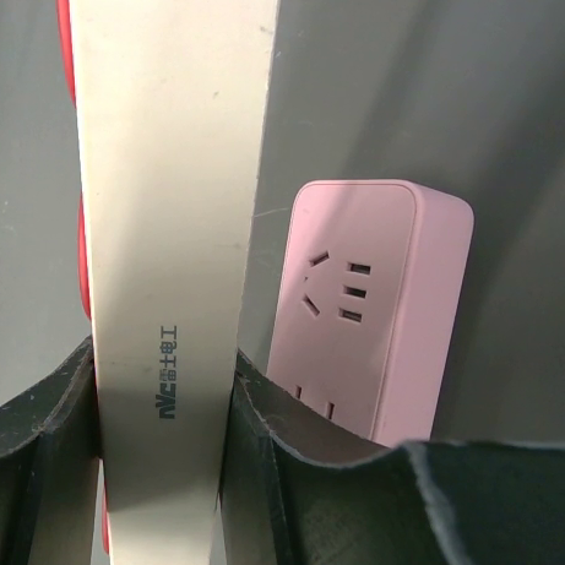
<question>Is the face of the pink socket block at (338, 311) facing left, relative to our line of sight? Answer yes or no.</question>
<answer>yes</answer>
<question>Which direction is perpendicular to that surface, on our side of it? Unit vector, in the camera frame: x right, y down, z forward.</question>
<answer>[-0.70, -0.05, -0.72]</answer>
